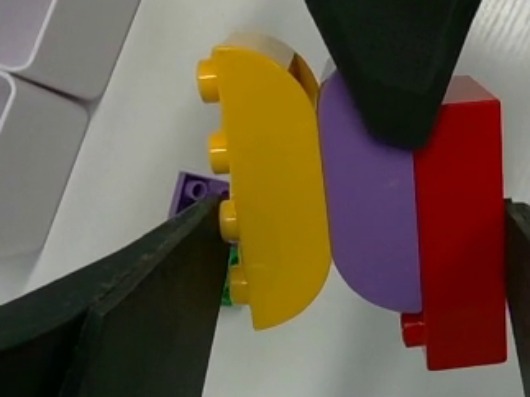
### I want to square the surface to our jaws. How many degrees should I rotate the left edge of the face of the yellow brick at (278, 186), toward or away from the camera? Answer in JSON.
{"turn": "away", "degrees": 5}

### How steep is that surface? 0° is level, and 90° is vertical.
27°

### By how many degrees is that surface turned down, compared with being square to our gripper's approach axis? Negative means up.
-35

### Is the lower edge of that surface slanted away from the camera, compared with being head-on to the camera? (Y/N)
Y

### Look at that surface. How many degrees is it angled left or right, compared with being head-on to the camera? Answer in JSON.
{"direction": "left", "degrees": 5}

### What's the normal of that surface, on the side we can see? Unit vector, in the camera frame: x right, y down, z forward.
[-0.10, 0.34, -0.93]

